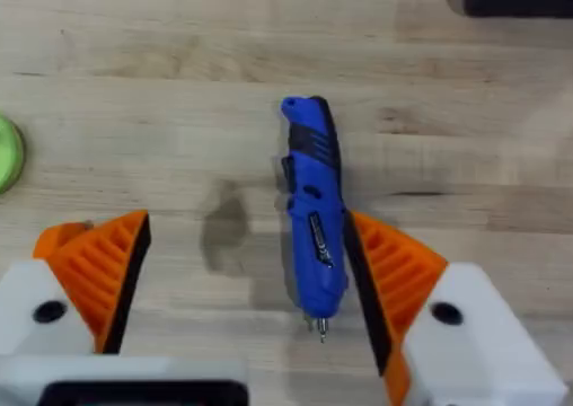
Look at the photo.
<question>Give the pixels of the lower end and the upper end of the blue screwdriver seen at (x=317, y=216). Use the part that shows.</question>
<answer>(x=325, y=342) and (x=309, y=95)</answer>
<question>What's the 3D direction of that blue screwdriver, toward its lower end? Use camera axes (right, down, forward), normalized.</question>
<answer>x=0.06, y=1.00, z=-0.05</answer>
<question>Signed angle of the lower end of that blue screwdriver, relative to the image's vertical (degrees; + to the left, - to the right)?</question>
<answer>-4</answer>
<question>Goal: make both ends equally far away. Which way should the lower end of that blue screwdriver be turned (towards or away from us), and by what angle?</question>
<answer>turn it away from us by 1°</answer>
